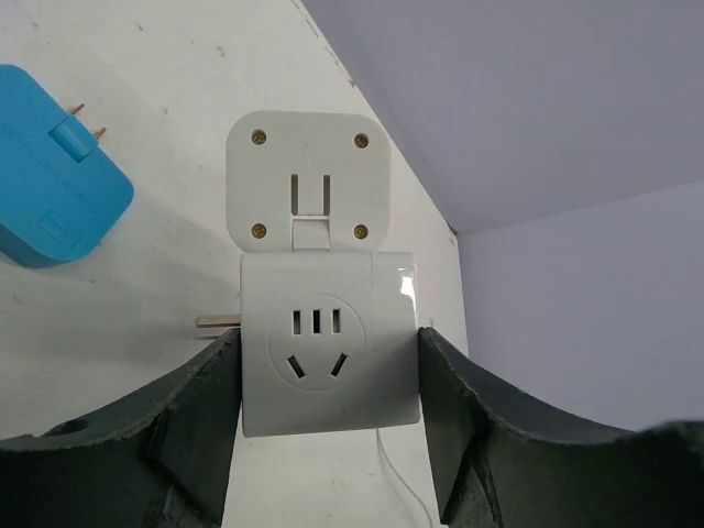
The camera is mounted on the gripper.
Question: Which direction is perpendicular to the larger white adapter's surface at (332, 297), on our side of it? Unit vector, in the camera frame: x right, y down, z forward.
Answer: [0.16, -0.11, -0.98]

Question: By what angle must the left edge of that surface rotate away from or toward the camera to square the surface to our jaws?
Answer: turn it 9° away from the camera

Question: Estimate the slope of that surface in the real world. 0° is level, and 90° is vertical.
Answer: 54°

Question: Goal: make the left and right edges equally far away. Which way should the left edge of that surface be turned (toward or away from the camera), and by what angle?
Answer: turn it 7° away from the camera

